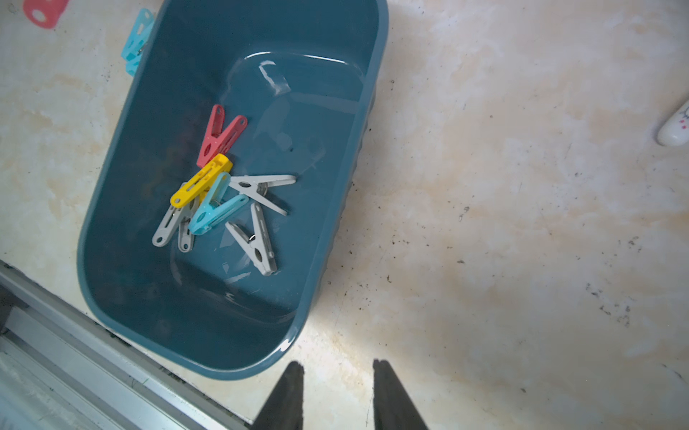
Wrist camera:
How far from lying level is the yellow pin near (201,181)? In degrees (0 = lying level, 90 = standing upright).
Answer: 19°.
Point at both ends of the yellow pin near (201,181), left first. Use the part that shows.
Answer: (173,206) and (227,157)
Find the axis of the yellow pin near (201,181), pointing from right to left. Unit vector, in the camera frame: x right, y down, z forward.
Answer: [-0.60, 0.72, -0.36]
